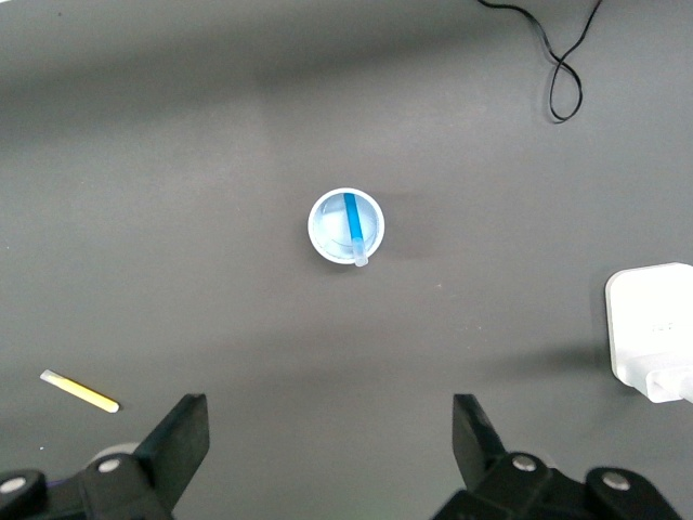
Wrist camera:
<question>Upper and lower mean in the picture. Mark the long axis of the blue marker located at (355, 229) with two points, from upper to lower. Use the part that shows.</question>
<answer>(348, 192) and (362, 266)</answer>
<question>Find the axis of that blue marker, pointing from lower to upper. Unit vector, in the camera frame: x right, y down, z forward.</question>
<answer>[-0.11, -0.72, 0.68]</answer>
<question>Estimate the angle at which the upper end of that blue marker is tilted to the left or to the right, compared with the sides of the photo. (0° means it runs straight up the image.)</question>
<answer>10° left.</answer>
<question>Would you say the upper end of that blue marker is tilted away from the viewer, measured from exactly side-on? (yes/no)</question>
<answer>Yes.</answer>
